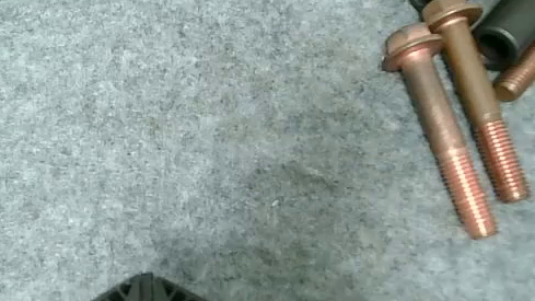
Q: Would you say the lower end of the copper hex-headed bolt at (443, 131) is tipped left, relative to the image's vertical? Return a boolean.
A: false
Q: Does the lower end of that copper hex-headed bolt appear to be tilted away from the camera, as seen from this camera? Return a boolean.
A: false
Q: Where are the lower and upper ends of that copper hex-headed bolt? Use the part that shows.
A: (484, 237) and (402, 27)
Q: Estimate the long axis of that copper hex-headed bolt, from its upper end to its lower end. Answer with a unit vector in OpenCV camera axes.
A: x=0.28, y=0.92, z=-0.28
